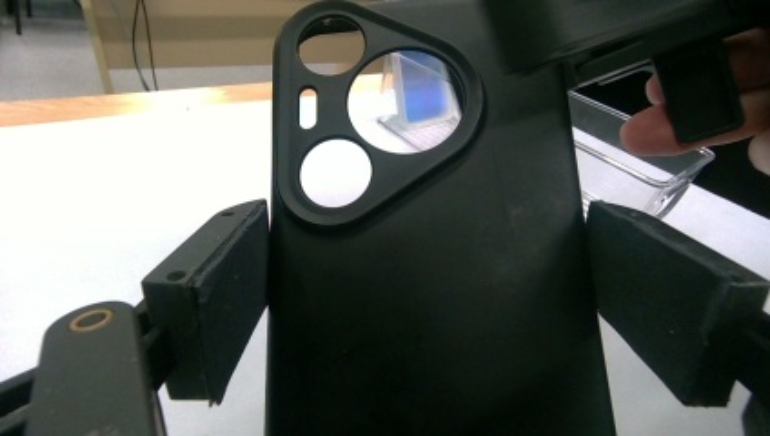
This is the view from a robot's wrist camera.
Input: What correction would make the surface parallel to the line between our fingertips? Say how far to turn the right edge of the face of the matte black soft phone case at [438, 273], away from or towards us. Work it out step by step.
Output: Normal (right, down, forward): x=-0.03, y=-0.15, z=-0.99
Line between the fingertips: x=1.00, y=0.01, z=0.00
Result: turn it away from us by 2°
